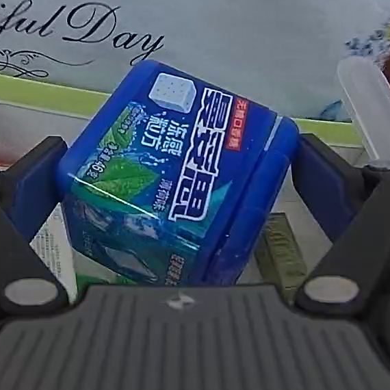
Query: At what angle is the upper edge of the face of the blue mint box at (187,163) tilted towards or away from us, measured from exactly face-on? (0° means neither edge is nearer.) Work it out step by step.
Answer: Normal (right, down, forward): (0.13, -0.50, -0.86)
Result: 34° away from us
